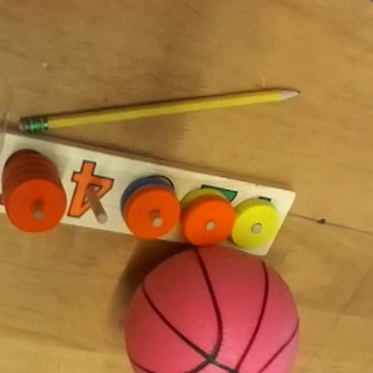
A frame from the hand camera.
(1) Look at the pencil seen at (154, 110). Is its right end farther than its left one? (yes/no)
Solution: Yes
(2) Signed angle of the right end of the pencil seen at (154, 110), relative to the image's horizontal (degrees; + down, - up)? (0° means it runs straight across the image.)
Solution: -7
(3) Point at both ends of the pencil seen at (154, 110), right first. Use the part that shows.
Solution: (298, 92) and (19, 126)
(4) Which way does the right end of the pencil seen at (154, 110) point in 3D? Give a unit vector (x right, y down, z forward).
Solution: [0.95, -0.11, 0.31]
